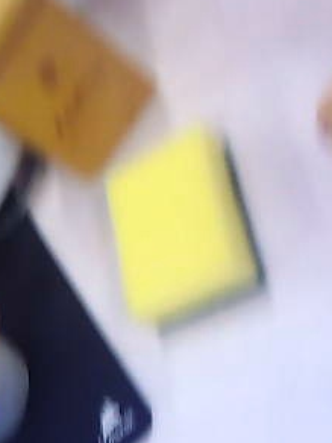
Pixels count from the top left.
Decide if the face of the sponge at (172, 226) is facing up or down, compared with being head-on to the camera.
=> up
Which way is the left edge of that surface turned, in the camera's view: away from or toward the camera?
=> away
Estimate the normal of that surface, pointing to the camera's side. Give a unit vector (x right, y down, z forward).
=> x=-0.56, y=-0.38, z=-0.74
